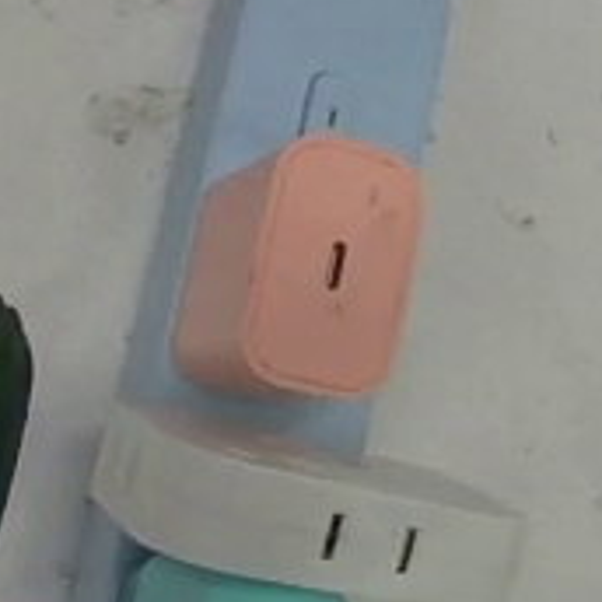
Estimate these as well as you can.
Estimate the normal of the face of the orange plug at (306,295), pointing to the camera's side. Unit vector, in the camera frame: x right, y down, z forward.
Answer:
x=0.35, y=-0.04, z=-0.94
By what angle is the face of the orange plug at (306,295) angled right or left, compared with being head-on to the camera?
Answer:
21° right
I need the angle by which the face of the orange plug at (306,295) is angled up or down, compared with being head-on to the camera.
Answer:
2° up
